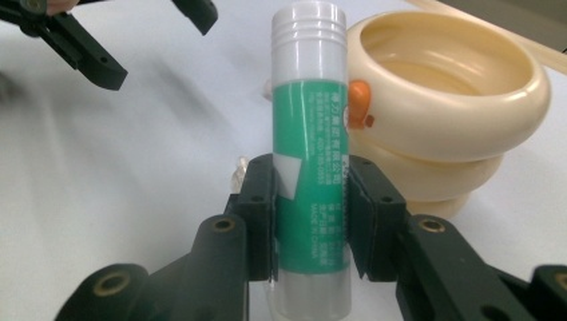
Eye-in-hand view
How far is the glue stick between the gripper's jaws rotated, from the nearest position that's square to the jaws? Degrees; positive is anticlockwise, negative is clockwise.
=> 2
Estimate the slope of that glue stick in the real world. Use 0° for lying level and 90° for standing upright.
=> 38°
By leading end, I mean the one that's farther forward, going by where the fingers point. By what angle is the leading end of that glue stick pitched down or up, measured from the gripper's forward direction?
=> 70° up
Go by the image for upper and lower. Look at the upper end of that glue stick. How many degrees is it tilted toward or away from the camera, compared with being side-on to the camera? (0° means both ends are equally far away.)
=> 3° away from the camera
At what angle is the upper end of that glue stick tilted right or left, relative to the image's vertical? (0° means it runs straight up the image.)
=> 2° left
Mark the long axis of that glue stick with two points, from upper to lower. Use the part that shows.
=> <303, 1> and <313, 320>
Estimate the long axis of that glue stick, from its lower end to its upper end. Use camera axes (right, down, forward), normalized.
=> (-0.03, -1.00, 0.04)
